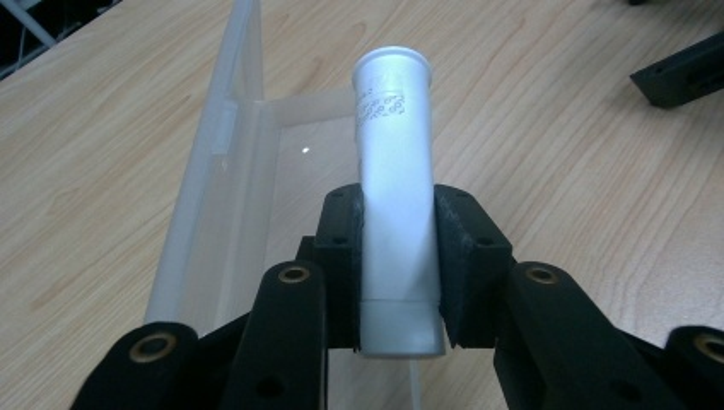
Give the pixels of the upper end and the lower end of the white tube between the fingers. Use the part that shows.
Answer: <392, 46> and <401, 358>
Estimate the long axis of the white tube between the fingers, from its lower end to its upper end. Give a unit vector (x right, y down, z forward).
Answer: x=0.00, y=-0.95, z=0.33
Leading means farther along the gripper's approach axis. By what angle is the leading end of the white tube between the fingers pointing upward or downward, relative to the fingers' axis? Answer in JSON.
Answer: {"direction": "up", "degrees": 53}
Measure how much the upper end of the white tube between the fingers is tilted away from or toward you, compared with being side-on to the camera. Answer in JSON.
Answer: {"direction": "away", "degrees": 23}
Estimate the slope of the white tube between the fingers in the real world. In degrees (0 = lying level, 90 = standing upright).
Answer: 11 deg
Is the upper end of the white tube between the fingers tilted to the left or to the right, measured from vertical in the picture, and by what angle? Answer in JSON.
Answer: {"direction": "left", "degrees": 2}
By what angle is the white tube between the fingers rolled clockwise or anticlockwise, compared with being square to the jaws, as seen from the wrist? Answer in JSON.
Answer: {"direction": "none", "degrees": 0}
